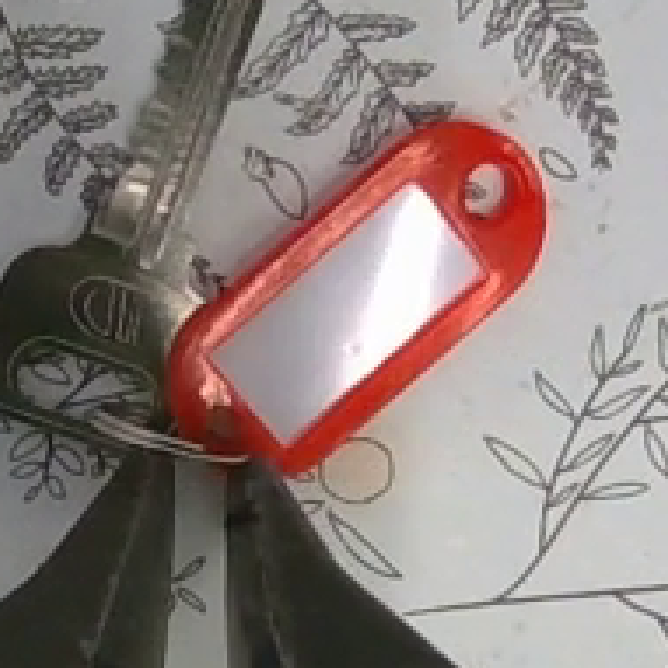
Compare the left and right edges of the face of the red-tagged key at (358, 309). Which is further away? right
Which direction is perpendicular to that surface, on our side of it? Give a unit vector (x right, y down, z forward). (0.27, 0.10, -0.96)
